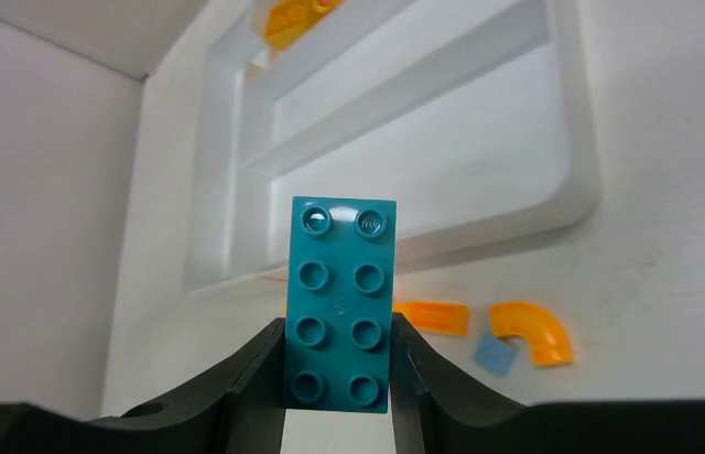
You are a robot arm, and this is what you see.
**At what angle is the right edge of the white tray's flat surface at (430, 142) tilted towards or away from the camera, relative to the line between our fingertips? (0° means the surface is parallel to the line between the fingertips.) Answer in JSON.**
{"direction": "towards", "degrees": 46}

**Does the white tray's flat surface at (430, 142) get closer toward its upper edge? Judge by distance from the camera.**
nope

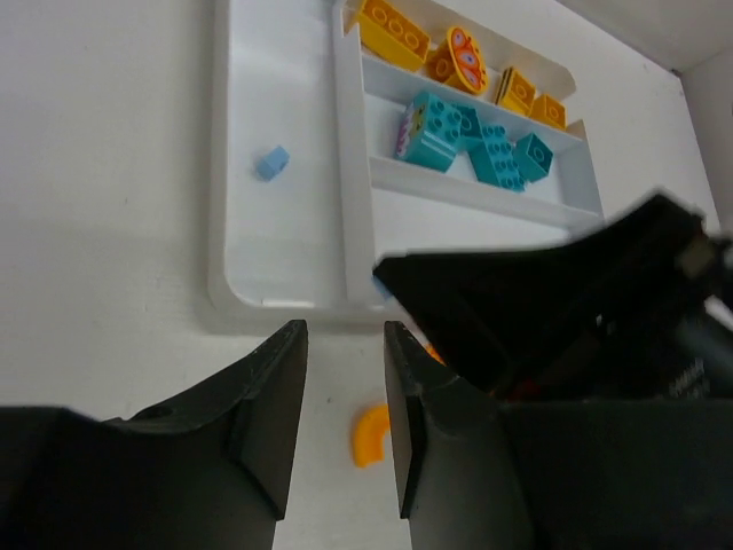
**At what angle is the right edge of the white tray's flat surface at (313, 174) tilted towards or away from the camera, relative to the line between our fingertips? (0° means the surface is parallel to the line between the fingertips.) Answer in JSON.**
{"direction": "away", "degrees": 30}

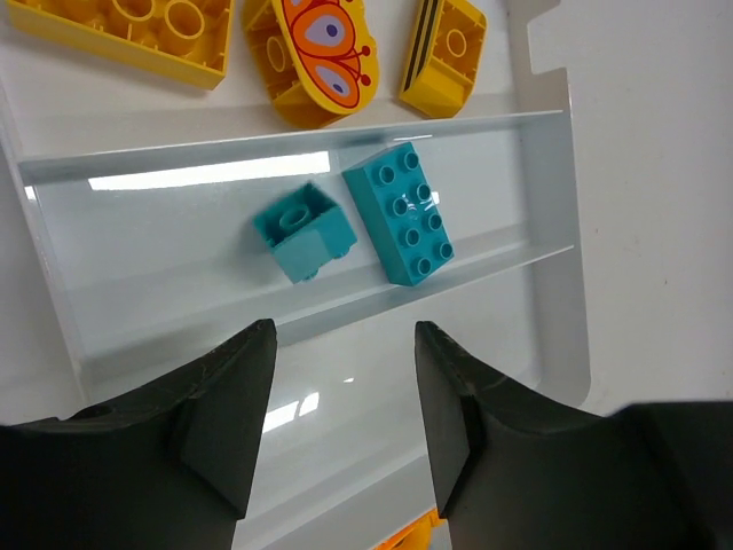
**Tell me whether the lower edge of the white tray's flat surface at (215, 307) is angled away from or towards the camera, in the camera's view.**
away

